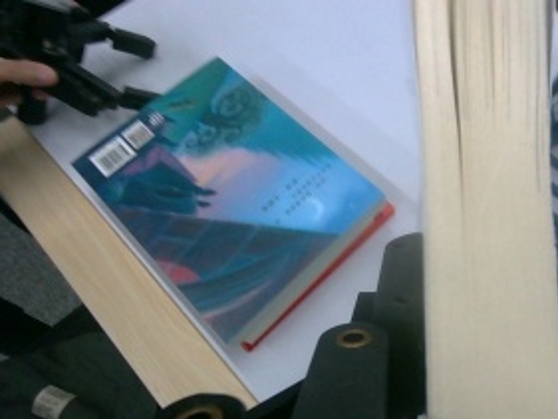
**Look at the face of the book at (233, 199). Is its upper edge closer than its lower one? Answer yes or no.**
No.

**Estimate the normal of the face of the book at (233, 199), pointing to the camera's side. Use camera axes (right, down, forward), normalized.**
x=-0.33, y=-0.43, z=-0.84

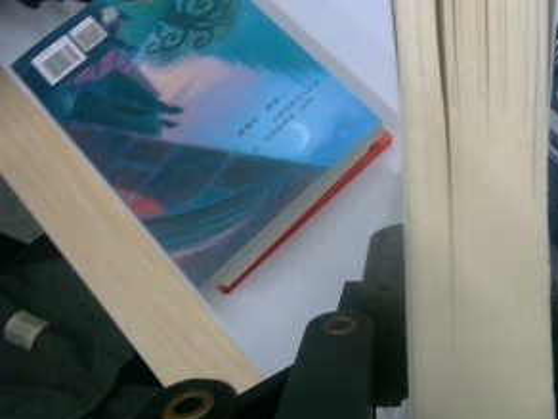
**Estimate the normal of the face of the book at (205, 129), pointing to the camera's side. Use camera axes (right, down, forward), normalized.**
x=-0.32, y=-0.26, z=-0.91

